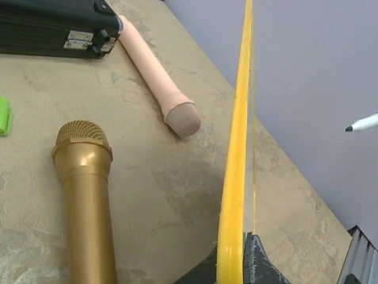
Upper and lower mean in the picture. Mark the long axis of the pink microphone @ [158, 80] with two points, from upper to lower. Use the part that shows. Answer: [116, 17] and [193, 134]
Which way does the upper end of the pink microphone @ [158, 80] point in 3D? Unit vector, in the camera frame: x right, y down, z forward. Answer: x=-0.46, y=-0.73, z=0.51
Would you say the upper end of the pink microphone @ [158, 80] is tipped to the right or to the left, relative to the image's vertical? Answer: Left.
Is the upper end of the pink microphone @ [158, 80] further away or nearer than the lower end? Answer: Further away.
